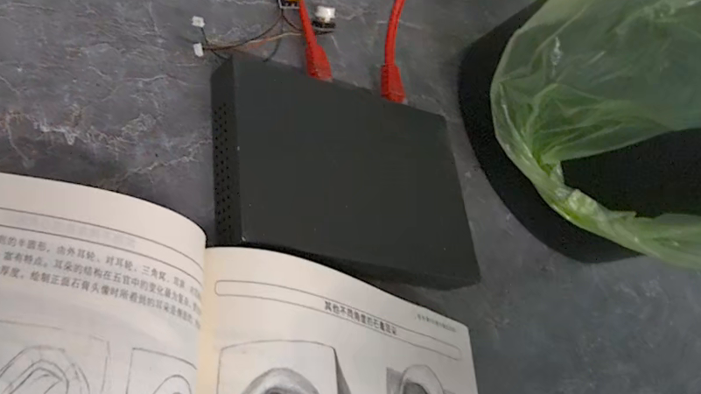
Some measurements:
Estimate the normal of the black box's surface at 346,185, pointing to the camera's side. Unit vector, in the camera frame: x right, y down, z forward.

x=0.66, y=-0.32, z=-0.68

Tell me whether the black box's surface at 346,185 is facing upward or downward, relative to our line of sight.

Upward.

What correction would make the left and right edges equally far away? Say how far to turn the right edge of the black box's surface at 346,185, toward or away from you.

Turn it 44 degrees toward me.

